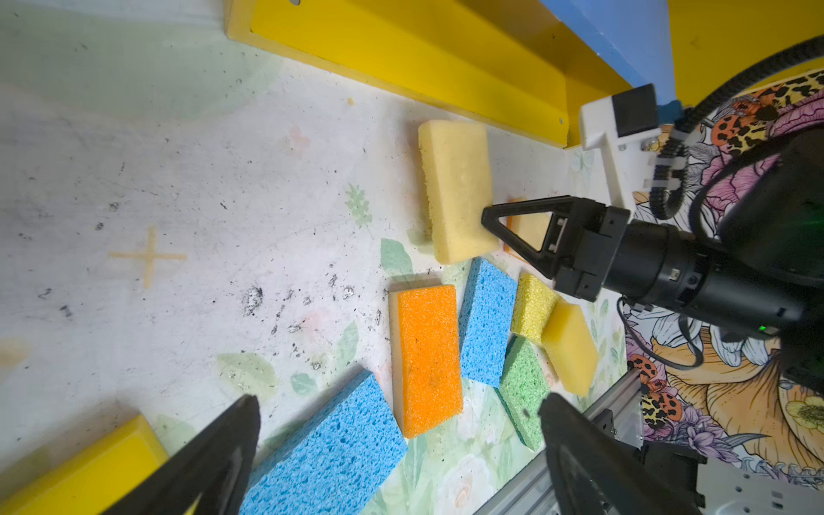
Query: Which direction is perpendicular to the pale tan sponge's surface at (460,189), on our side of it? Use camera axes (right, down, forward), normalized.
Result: (0.60, 0.00, -0.80)
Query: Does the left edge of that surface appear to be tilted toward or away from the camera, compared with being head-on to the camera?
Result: toward the camera
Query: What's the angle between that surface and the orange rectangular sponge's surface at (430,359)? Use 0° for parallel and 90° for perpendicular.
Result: 3 deg
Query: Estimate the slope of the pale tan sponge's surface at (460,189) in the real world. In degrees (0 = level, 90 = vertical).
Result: 3 deg
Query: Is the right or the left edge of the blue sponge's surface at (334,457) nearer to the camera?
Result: the left edge
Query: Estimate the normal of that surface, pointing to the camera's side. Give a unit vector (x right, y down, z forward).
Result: (0.63, -0.04, -0.77)
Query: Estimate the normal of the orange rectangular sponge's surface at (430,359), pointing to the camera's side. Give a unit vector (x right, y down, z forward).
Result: (0.64, -0.03, -0.77)
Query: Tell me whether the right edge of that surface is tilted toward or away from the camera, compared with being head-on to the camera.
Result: away from the camera
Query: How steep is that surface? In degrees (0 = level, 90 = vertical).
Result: 0 deg
